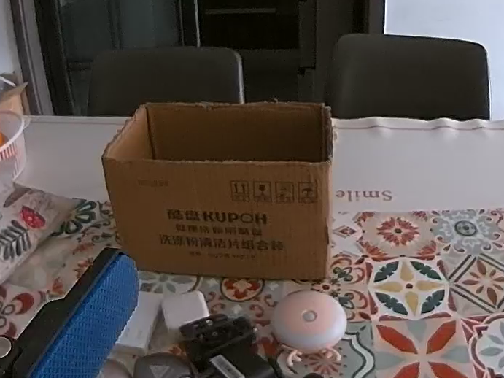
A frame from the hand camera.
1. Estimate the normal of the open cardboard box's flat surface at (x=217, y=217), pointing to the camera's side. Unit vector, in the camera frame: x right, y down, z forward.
(-0.13, 0.55, -0.82)
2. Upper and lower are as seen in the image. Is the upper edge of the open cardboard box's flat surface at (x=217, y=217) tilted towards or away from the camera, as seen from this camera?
Towards
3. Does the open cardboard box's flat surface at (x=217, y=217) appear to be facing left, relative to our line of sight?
Yes
